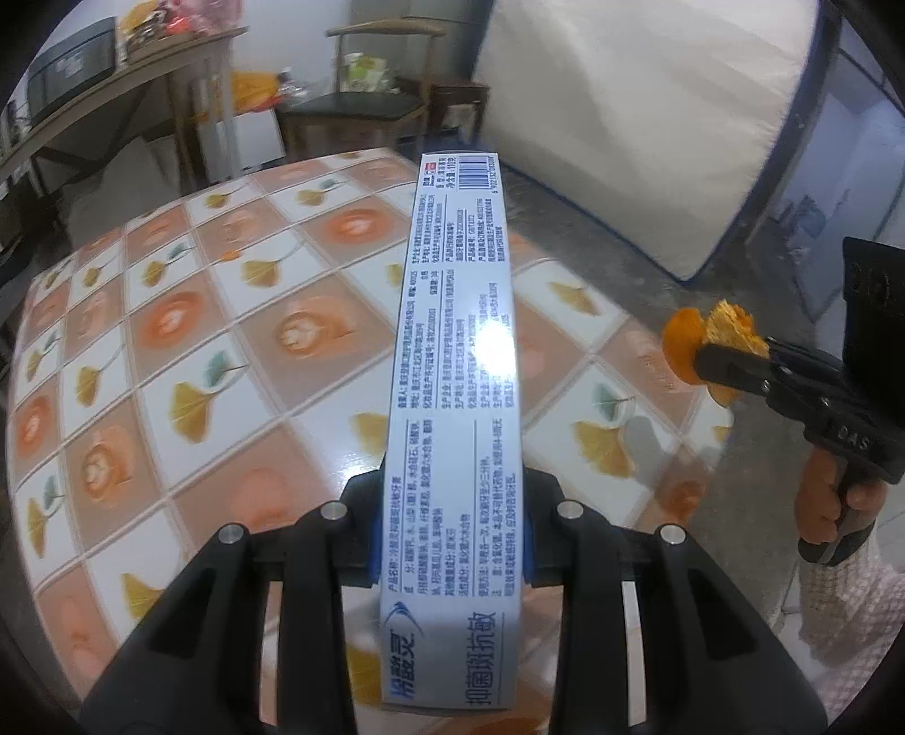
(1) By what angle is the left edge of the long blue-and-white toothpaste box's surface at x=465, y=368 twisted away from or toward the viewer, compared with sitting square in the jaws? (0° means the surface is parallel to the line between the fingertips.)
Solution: 1 deg away
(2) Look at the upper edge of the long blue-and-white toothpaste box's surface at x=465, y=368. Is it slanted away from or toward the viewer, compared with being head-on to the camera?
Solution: Away
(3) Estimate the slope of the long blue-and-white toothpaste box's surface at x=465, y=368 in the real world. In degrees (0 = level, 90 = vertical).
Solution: 12 deg
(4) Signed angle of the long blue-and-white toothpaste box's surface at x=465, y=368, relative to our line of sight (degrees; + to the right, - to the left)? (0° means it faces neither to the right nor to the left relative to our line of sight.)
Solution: 2
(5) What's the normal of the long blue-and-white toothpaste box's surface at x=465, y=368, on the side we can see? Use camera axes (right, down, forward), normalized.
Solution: (0.00, -0.42, -0.91)
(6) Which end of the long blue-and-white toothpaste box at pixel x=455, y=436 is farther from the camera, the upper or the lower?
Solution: Upper
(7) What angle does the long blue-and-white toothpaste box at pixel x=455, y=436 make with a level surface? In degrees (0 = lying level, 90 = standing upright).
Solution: 9 deg
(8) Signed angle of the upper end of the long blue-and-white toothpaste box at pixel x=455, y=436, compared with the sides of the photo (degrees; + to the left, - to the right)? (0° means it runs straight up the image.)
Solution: -1
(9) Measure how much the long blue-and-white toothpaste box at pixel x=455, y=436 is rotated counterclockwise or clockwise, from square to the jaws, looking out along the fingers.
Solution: 1 deg CW
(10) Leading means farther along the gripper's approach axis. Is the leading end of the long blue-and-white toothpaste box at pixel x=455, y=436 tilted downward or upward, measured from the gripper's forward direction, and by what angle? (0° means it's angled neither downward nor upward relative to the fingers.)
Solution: 48 deg up
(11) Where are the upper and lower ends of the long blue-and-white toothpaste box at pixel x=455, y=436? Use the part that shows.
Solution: x=458, y=151 and x=452, y=714
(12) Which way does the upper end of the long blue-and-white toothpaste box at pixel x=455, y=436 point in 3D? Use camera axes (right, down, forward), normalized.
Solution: (0.01, -0.90, 0.43)
